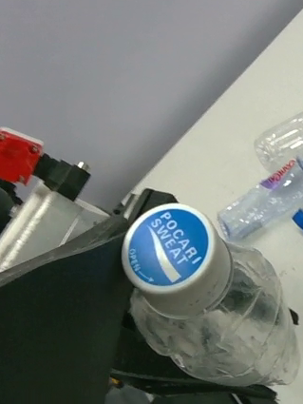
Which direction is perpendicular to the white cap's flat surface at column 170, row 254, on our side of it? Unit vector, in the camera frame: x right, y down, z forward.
[-0.31, -0.36, -0.88]
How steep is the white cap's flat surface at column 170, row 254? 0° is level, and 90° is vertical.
24°
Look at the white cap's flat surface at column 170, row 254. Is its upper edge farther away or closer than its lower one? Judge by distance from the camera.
farther away
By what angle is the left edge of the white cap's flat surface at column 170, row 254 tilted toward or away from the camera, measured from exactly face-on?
away by 16°
